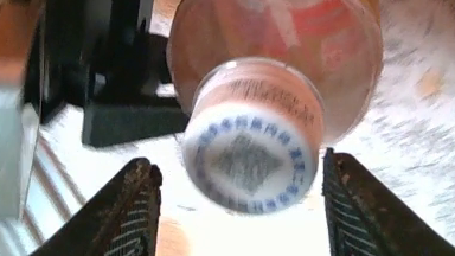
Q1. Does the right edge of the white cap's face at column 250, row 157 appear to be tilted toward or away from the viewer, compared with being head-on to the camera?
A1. Toward

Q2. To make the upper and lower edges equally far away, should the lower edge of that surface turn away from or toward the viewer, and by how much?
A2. Turn it 35 deg toward the viewer

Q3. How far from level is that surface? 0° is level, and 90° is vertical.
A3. 36 deg

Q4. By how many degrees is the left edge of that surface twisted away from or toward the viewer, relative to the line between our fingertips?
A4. 10 deg away

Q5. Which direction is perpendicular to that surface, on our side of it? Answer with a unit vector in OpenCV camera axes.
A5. x=-0.19, y=0.51, z=-0.84

